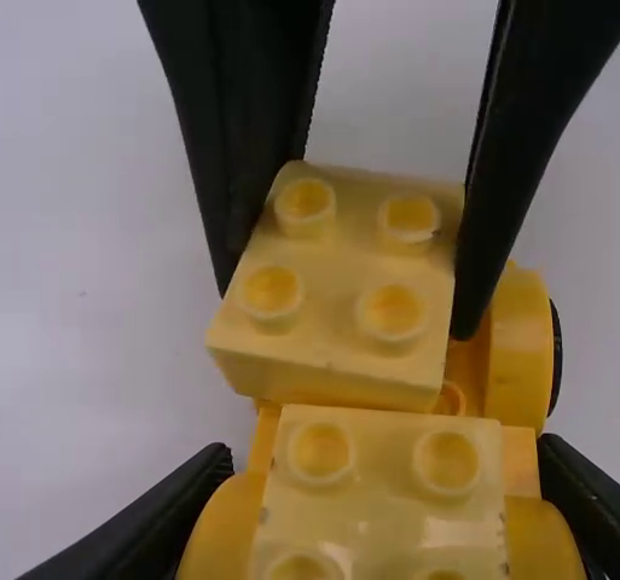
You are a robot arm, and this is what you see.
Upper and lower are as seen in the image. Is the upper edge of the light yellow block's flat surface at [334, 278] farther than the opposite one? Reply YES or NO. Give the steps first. Normal (right, down, forward): (-0.09, -0.49, -0.87)
Result: YES
